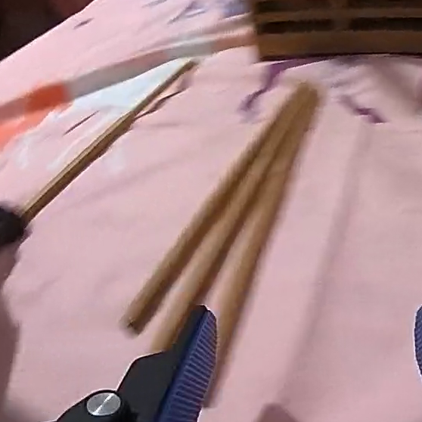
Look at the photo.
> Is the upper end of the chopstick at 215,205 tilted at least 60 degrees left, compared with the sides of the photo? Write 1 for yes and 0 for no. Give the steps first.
Ends: upper 306,84; lower 129,328
Result: 0
